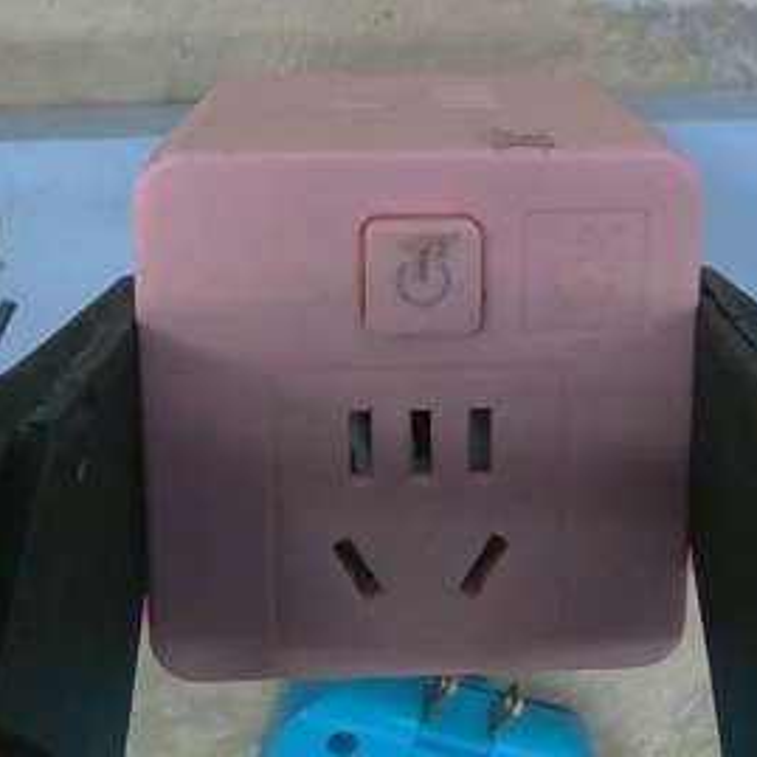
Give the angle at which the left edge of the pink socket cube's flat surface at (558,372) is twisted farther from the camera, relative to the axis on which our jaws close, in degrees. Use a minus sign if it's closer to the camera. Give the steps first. Normal (right, down, forward): [0.01, 0.35, -0.94]
Line between the fingertips: [1.00, 0.01, -0.05]
Result: -3
